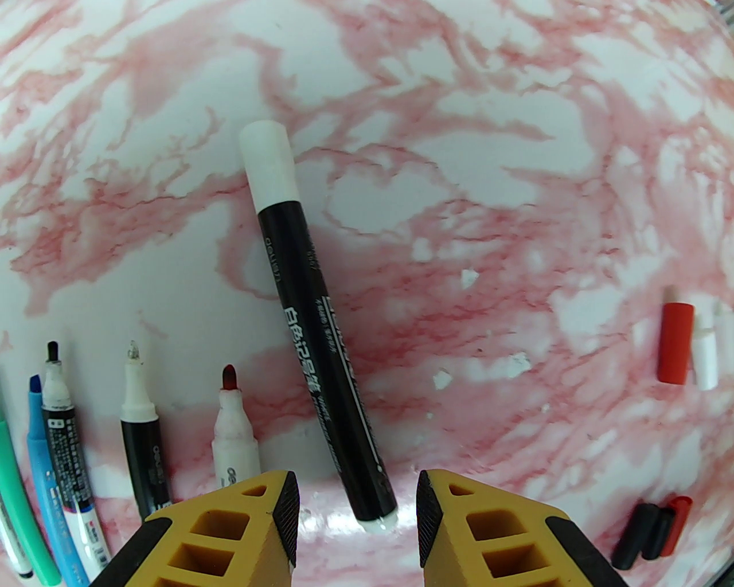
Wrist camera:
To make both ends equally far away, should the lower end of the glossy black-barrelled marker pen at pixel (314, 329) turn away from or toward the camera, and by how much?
0°
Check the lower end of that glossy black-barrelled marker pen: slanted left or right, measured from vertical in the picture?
Right
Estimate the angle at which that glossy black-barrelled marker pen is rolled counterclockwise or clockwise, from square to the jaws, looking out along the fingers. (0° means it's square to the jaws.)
20° counterclockwise
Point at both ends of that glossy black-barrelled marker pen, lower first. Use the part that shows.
(383, 531) and (256, 122)
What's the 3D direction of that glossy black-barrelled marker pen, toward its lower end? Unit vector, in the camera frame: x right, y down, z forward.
(0.30, 0.95, -0.05)
